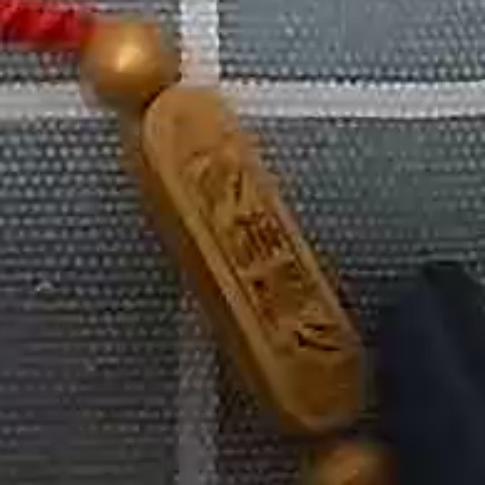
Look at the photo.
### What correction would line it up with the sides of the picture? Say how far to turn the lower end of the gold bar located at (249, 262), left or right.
Turn it left by 28°.

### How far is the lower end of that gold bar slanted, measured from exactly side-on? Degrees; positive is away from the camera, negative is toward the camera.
-3

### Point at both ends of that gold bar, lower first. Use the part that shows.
(338, 431) and (160, 93)

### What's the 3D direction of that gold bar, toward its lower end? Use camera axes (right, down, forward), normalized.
(0.47, 0.88, -0.07)

